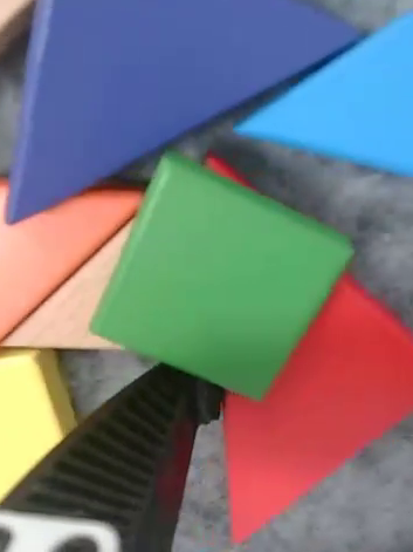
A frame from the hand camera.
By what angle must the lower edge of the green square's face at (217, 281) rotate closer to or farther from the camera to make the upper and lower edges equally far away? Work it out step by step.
Normal (right, down, forward): [-0.07, 0.44, -0.89]
Result: Turn it closer to the camera by 27°.

